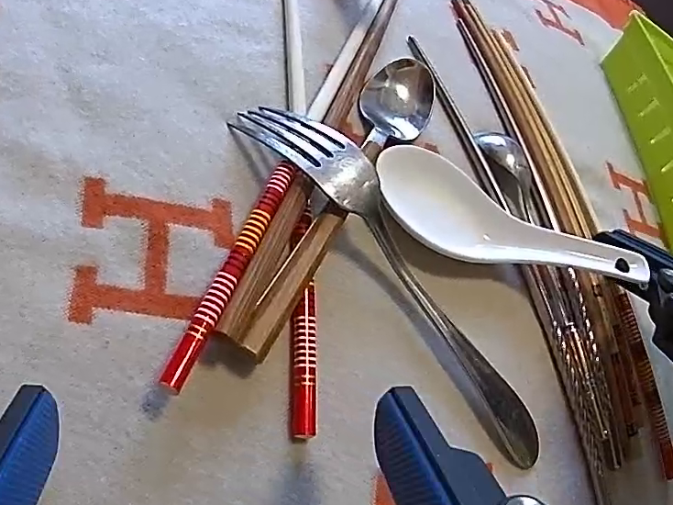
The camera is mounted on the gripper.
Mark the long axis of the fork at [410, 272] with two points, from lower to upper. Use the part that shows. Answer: [533, 465] and [271, 87]
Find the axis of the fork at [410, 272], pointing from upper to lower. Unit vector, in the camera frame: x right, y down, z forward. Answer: x=0.59, y=0.80, z=0.10
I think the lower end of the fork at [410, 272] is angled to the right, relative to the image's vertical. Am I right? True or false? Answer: true
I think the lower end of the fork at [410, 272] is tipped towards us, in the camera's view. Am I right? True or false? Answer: false
